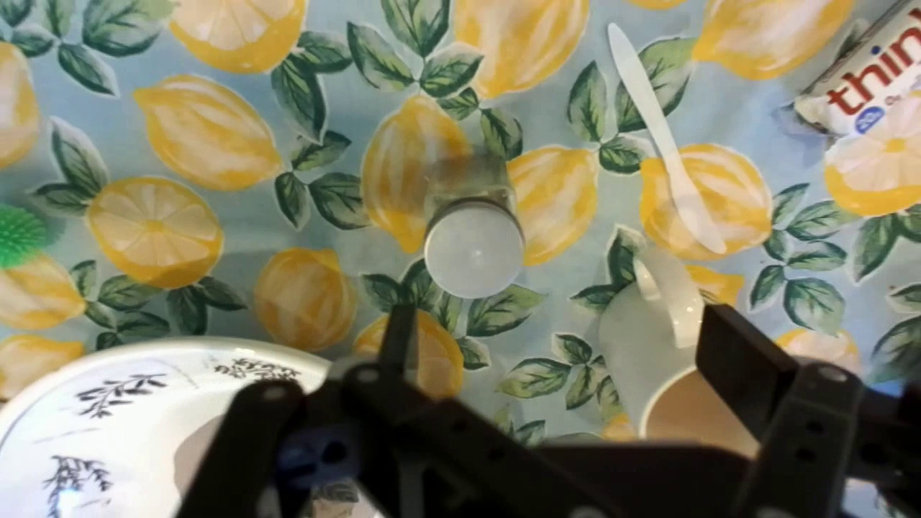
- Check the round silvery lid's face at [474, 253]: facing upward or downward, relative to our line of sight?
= down
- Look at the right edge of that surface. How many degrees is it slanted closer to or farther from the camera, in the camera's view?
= 2 deg farther
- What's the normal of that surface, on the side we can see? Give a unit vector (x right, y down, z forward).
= [0.01, 0.40, -0.91]
